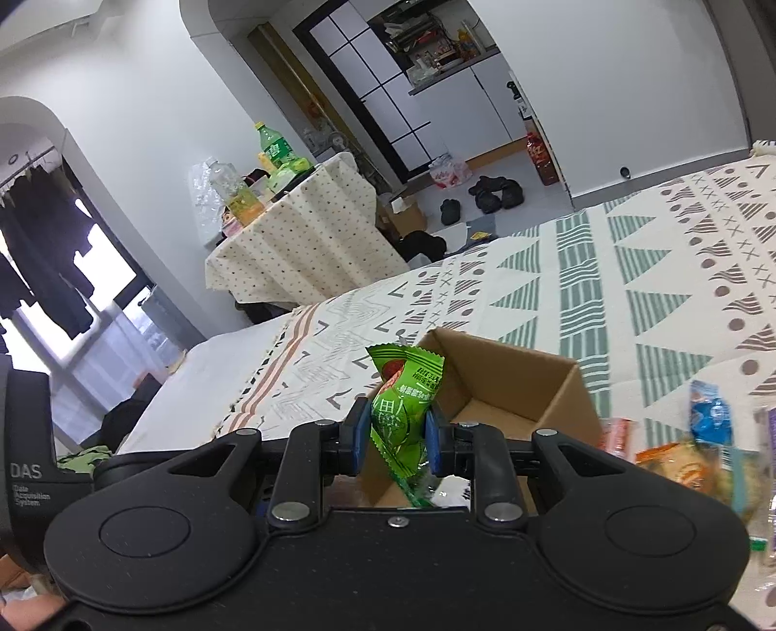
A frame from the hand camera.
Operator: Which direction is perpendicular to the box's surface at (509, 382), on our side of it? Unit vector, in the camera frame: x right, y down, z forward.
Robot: (-0.70, 0.62, -0.34)
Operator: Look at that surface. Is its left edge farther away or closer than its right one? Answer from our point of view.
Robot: farther away
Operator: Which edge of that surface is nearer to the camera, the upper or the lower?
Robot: upper
